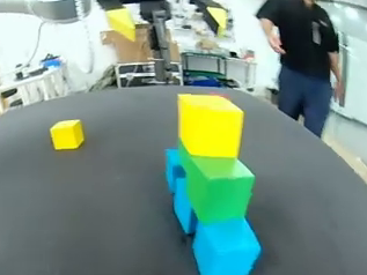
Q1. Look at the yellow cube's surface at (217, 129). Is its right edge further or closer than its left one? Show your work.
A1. Normal (right, down, forward): (0.17, 0.34, -0.93)
Result: further

